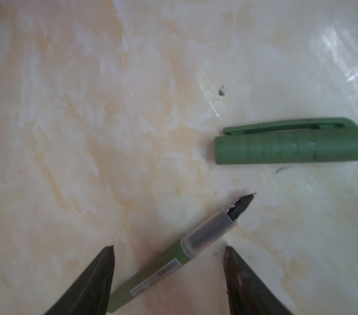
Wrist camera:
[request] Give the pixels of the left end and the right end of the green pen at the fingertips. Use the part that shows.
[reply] (106,308) and (255,195)
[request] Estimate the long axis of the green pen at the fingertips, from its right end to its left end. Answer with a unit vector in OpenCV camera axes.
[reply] [-0.69, 0.66, 0.30]
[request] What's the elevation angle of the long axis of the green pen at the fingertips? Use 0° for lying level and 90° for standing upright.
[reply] 0°
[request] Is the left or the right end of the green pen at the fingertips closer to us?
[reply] Right
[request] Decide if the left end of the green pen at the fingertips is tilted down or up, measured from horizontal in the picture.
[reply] Down
